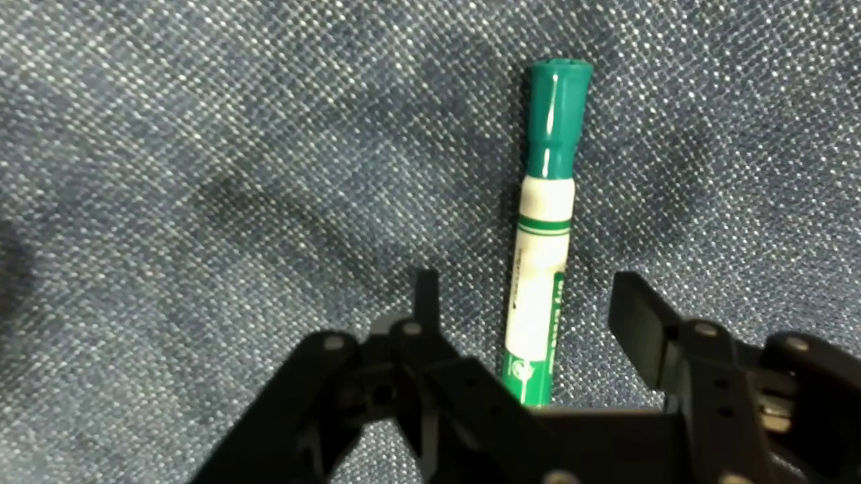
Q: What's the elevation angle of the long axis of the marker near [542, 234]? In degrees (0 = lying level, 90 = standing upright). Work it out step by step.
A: Ends: upper [559, 58]; lower [526, 405]
Axis, lower to upper (right, down, forward): x=0.01, y=-0.93, z=-0.36
Up: x=0.03, y=0.38, z=-0.92
Result: 2°
